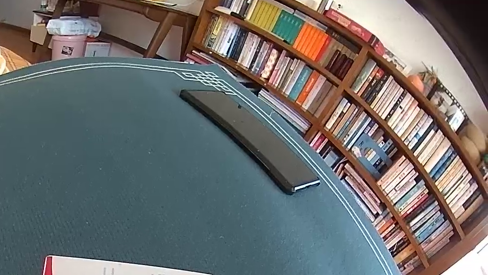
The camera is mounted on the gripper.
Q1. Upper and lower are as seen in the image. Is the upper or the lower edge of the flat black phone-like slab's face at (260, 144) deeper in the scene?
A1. Upper

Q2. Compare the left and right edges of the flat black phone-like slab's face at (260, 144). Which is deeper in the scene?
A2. Right

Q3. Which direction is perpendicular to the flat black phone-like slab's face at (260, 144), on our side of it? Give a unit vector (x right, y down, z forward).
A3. [0.46, -0.79, -0.41]

